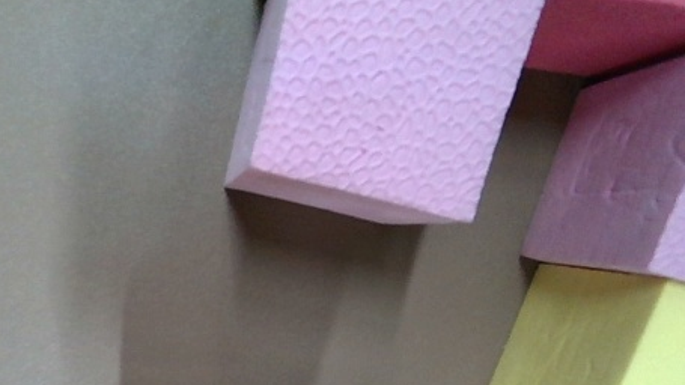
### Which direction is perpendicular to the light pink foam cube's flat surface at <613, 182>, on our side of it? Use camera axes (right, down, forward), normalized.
x=-0.93, y=-0.27, z=-0.25

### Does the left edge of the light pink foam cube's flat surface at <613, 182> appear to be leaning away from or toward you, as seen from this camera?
away

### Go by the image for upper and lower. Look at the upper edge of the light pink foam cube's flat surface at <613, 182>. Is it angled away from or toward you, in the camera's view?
away

